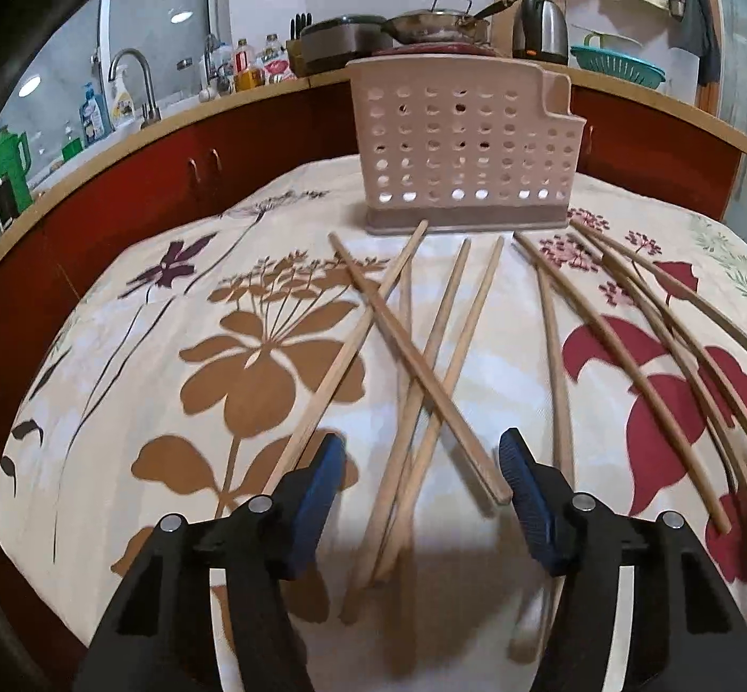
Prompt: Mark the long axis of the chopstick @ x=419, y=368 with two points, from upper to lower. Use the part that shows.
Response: x=330, y=233 and x=509, y=502

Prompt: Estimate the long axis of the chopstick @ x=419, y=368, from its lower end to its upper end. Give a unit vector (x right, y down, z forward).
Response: [-0.34, -0.61, 0.71]

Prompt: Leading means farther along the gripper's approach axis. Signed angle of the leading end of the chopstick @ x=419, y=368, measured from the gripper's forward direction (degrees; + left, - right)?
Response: 29

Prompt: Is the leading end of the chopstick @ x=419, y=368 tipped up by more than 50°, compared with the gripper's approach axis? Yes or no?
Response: No

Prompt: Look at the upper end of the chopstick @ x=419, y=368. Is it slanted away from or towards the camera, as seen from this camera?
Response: Away from the camera

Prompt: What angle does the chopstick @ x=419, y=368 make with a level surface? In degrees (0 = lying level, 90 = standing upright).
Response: 3°

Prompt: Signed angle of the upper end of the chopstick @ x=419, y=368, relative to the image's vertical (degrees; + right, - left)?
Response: -34

